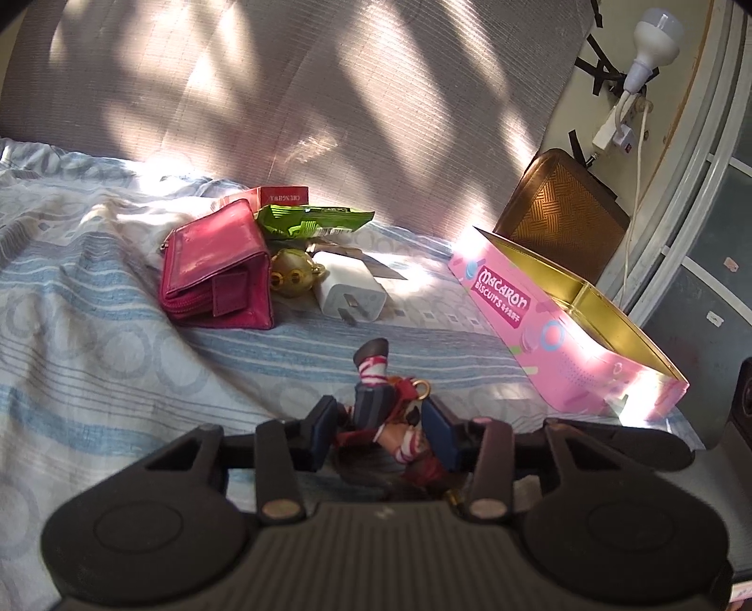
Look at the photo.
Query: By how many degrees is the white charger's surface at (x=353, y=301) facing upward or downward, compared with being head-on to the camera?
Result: down by 29 degrees
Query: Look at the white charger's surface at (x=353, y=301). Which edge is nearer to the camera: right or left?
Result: left
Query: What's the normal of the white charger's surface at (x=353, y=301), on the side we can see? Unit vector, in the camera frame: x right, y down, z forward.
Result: [0.39, 0.46, -0.80]
